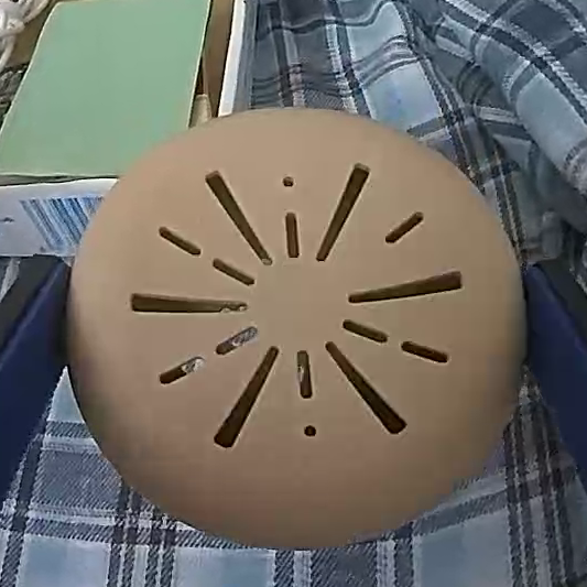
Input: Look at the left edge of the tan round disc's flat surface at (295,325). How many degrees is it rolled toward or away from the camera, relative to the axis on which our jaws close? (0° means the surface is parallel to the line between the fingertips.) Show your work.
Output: Normal (right, down, forward): x=-0.03, y=-0.29, z=-0.96
Line between the fingertips: x=1.00, y=0.00, z=0.01
Result: away by 2°
